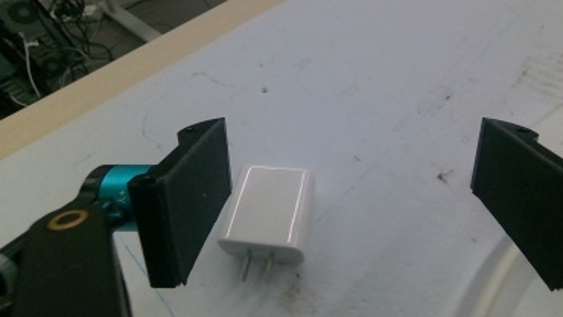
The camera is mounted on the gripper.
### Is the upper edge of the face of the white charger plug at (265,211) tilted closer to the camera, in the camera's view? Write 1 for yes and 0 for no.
0

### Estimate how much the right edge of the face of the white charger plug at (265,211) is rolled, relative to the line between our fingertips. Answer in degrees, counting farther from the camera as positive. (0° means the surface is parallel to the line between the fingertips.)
-1

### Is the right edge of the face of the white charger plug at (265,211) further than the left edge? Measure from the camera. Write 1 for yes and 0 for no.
0

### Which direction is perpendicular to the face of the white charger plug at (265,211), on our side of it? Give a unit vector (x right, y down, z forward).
[-0.11, -0.56, -0.82]

